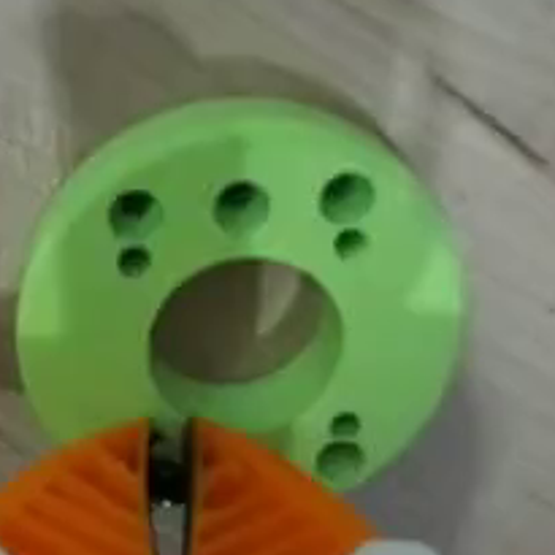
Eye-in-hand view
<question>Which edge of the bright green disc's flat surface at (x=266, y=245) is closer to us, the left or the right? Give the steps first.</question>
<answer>Normal (right, down, forward): (0.16, 0.39, -0.91)
Result: Left.</answer>
